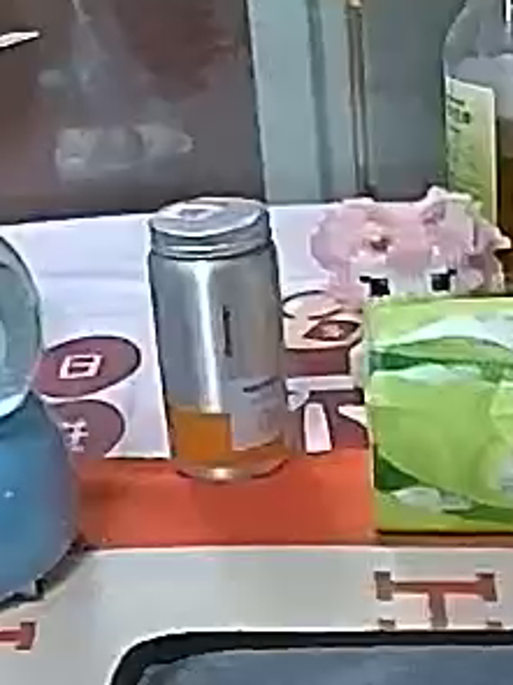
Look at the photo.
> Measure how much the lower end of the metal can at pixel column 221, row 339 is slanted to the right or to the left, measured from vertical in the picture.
7 degrees right.
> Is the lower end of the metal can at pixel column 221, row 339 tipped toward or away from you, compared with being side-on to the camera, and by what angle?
20 degrees away.
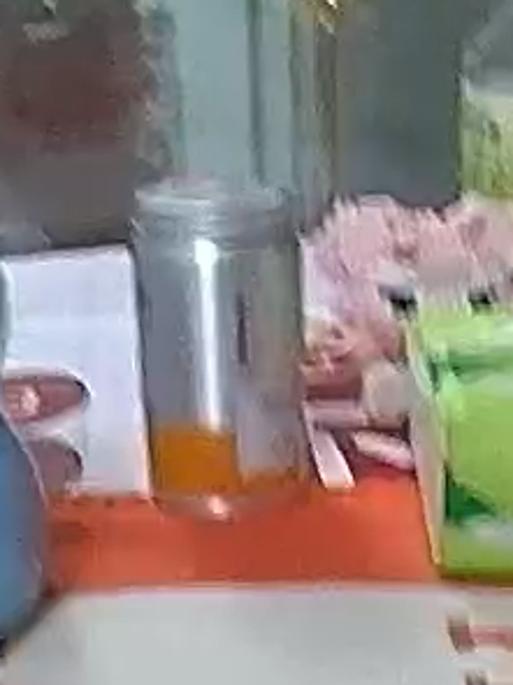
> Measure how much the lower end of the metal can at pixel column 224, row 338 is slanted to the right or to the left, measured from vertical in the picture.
0 degrees.
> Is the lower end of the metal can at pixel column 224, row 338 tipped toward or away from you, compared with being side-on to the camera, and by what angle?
14 degrees away.
